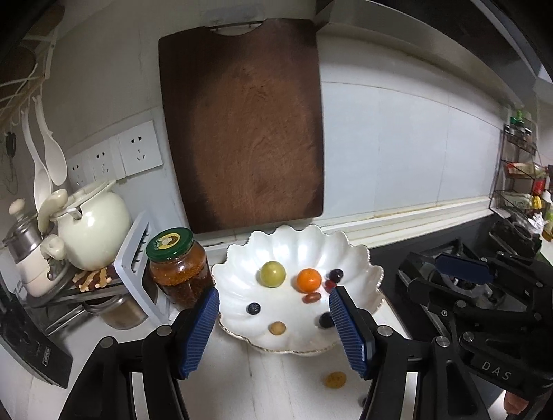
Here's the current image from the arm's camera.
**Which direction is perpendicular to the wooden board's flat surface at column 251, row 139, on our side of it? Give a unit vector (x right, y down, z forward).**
x=0.15, y=0.43, z=-0.89

